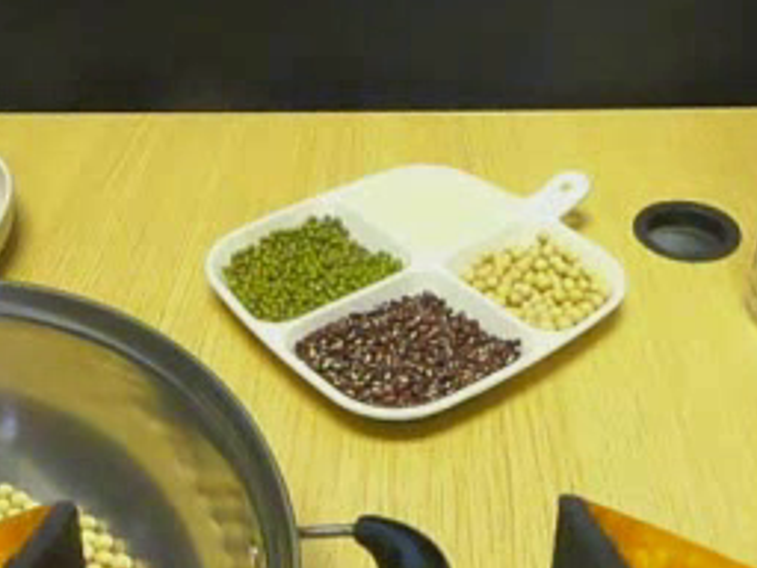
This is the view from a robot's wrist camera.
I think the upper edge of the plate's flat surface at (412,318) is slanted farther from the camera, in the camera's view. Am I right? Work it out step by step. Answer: Normal (right, down, forward): [-0.04, -0.77, -0.64]
Result: yes
